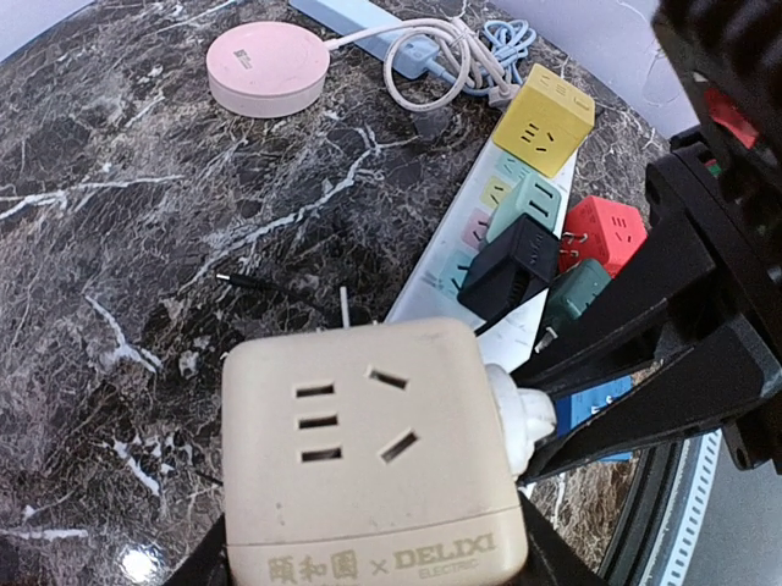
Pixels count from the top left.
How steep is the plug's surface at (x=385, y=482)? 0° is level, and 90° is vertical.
19 degrees.

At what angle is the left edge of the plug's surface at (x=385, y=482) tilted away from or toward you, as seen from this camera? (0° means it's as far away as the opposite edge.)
Toward me by 2 degrees.

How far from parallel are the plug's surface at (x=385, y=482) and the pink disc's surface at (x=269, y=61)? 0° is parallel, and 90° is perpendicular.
21 degrees.

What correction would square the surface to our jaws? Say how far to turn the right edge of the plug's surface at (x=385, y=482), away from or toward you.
Turn it toward me by 2 degrees.

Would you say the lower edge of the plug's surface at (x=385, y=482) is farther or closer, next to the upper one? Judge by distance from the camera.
Closer.

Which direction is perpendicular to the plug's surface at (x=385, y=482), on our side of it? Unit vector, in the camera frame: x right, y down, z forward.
[0.04, -0.57, -0.82]

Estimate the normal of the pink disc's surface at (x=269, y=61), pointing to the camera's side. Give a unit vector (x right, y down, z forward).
[0.28, -0.31, -0.91]

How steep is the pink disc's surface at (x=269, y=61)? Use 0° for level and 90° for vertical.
3 degrees.

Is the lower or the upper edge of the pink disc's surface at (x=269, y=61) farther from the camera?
The upper edge.

